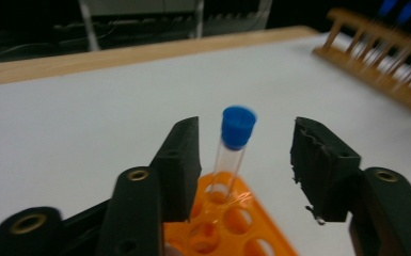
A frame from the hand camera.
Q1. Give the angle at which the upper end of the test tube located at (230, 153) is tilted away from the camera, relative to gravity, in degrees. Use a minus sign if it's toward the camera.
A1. 0

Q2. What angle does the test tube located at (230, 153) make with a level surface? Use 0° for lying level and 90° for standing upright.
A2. 89 deg

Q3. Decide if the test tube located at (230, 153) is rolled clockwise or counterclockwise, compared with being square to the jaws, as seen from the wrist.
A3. clockwise

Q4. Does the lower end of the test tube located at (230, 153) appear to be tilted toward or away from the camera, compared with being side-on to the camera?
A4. away

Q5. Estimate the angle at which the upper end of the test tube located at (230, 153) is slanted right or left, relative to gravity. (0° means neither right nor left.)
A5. 0 deg

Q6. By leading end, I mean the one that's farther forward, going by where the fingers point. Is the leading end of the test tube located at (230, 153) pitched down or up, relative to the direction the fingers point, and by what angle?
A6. down by 64 deg

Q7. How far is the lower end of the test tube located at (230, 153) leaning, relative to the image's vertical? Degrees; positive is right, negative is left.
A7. -14

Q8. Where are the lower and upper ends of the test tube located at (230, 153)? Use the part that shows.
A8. (218, 202) and (242, 106)

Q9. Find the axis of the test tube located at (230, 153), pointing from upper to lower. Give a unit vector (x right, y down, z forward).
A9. [-0.09, 0.72, 0.68]

